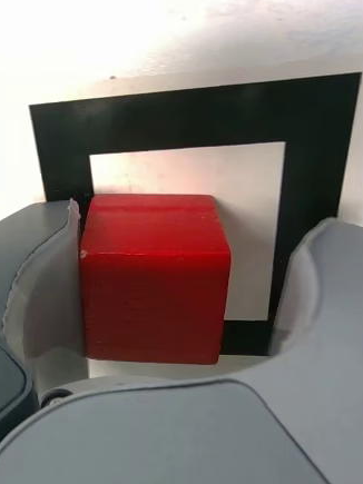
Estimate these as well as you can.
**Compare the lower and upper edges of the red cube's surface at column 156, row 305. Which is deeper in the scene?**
The lower edge

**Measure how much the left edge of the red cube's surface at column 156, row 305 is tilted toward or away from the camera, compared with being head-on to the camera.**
1° toward the camera

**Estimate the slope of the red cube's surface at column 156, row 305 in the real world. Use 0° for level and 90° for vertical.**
5°

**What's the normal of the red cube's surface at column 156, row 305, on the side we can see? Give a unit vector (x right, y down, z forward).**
(0.08, 0.43, -0.90)

